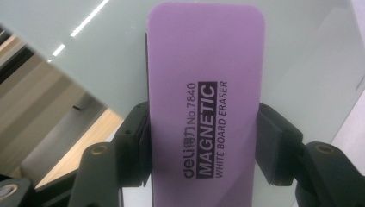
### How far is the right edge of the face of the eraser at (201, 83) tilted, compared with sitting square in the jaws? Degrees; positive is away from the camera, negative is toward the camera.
3

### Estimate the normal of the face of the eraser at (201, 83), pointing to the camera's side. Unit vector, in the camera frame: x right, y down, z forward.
x=0.05, y=0.17, z=-0.98

